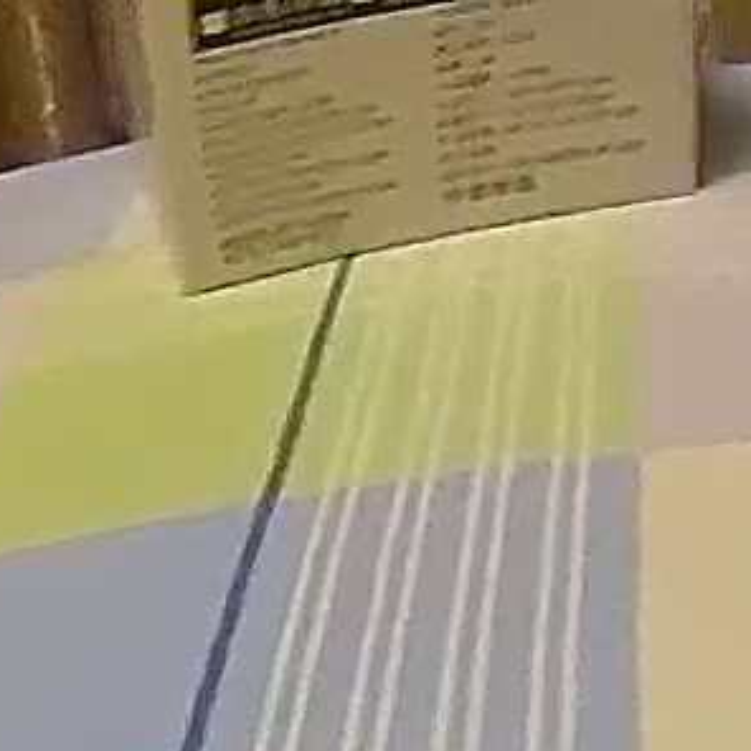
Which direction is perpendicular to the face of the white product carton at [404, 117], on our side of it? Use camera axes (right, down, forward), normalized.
[0.18, 0.37, -0.91]
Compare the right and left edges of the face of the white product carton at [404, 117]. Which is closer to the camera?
The left edge.
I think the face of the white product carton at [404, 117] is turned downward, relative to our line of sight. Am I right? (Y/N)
Y
